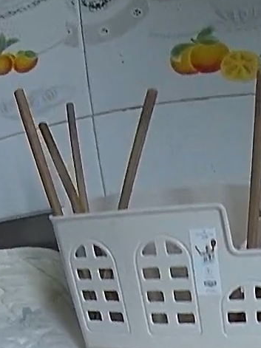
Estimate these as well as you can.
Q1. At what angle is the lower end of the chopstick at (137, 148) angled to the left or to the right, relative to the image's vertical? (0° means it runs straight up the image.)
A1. 14° left

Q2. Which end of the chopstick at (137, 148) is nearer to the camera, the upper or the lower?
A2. Upper

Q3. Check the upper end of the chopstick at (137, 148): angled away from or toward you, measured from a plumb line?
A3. Toward

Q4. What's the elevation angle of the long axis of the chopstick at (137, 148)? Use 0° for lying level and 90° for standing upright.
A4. 64°

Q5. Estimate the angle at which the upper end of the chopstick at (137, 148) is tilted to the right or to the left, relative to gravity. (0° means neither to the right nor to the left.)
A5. 21° right

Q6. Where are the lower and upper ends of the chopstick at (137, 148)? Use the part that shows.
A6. (122, 209) and (153, 88)

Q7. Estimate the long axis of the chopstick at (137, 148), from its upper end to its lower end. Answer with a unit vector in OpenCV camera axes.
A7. [-0.20, 0.91, 0.37]

